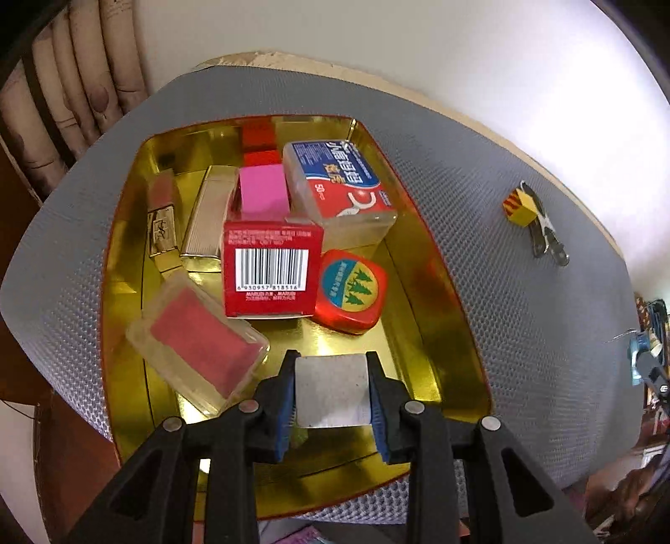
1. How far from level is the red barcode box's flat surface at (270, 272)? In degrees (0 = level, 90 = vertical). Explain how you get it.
Normal (right, down, forward): (0.32, 0.30, -0.90)
Up: (0.18, -0.44, -0.88)
Result: 44 degrees.
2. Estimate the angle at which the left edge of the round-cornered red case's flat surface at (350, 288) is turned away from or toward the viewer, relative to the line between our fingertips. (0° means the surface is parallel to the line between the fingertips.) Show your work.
Normal (right, down, forward): (0.25, -0.43, -0.87)
Line between the fingertips: (1.00, 0.01, 0.03)
Result: Toward the viewer by 13 degrees.
